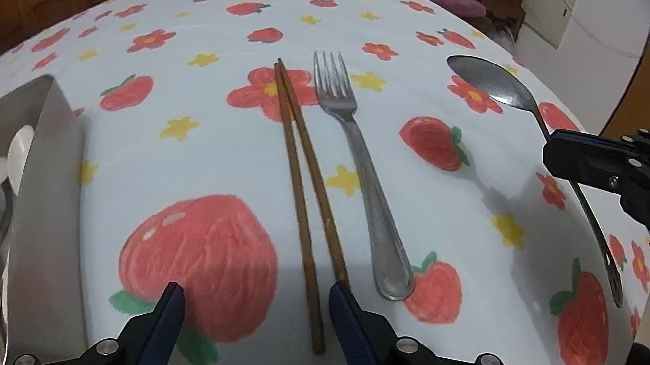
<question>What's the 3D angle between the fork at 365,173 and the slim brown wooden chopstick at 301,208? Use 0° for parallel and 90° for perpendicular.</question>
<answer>0 degrees.</answer>
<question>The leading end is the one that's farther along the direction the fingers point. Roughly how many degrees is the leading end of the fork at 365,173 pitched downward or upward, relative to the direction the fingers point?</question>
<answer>42 degrees upward.</answer>
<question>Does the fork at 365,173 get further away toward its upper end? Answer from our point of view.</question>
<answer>Yes.</answer>
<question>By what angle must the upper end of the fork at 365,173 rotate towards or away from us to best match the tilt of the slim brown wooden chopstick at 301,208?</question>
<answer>0 degrees.</answer>
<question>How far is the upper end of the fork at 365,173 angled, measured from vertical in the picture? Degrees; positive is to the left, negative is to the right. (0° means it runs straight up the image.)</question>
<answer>18</answer>
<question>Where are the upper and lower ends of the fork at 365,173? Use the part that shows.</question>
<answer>317,51 and 399,300</answer>
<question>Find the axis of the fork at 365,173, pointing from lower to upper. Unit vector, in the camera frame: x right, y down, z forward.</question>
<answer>x=-0.18, y=-0.79, z=0.59</answer>
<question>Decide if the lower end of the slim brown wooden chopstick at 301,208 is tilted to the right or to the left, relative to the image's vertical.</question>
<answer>To the right.</answer>
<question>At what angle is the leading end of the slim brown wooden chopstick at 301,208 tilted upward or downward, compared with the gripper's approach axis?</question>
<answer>43 degrees upward.</answer>
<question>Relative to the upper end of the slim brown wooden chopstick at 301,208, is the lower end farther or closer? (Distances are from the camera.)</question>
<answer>Closer.</answer>
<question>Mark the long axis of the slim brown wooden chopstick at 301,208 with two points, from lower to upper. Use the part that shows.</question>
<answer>319,354 and 275,63</answer>
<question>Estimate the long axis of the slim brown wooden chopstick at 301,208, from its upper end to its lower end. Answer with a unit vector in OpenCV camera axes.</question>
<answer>x=0.17, y=0.79, z=-0.59</answer>
